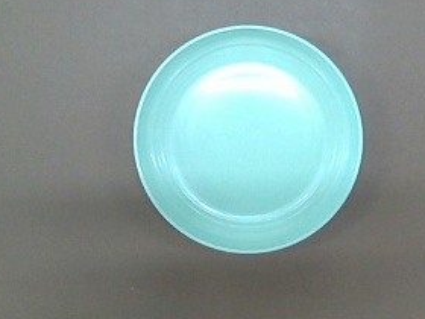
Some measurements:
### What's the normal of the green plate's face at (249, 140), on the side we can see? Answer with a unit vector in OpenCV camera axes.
x=-0.05, y=0.12, z=-0.99

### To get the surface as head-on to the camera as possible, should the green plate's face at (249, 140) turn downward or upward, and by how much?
turn it upward by 5°

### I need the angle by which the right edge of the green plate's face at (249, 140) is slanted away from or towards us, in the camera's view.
0°

